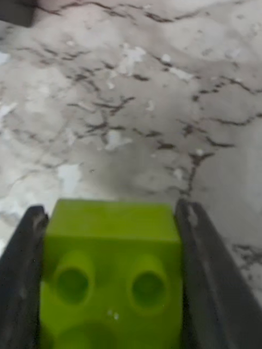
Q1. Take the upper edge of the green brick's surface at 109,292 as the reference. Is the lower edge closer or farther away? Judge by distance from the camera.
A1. farther away

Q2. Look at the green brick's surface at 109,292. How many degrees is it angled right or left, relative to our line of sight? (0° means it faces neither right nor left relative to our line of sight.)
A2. 2° right

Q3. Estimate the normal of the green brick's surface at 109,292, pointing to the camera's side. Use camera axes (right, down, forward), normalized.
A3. x=0.08, y=0.17, z=-0.98

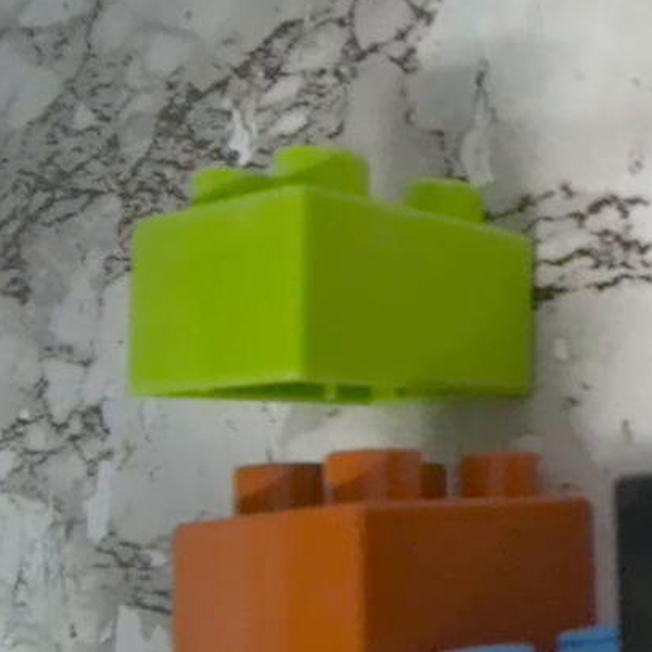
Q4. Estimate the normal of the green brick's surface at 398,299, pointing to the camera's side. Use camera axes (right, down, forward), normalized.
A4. x=0.52, y=-0.07, z=-0.85

